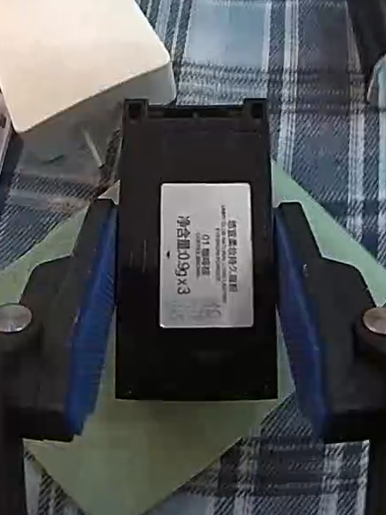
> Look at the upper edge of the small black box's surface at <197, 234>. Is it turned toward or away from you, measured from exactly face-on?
Away.
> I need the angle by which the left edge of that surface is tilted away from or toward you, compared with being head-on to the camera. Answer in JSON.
{"direction": "away", "degrees": 3}
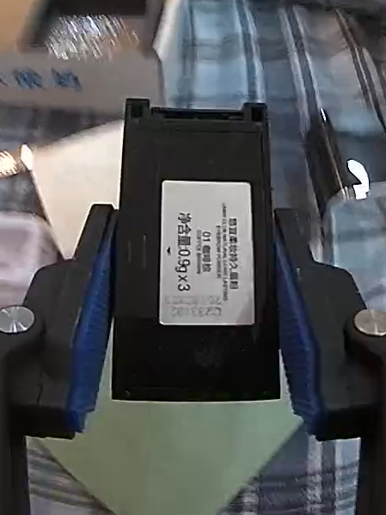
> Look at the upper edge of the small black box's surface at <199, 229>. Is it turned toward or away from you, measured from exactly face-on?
Away.
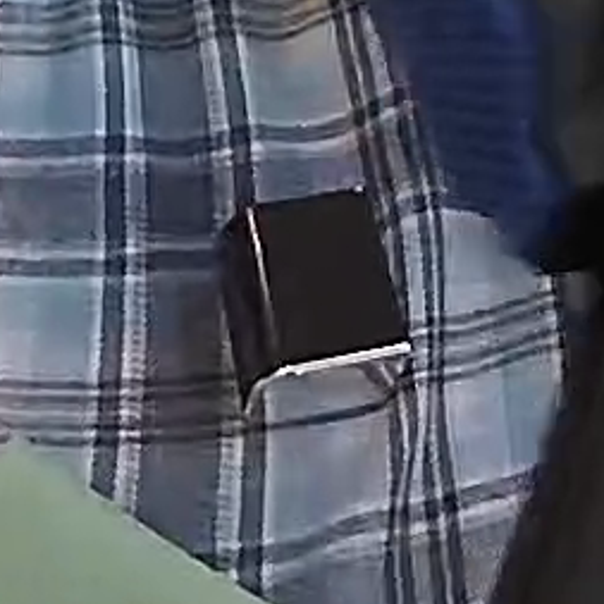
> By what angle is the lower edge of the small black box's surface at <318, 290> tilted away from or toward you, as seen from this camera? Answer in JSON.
{"direction": "toward", "degrees": 26}
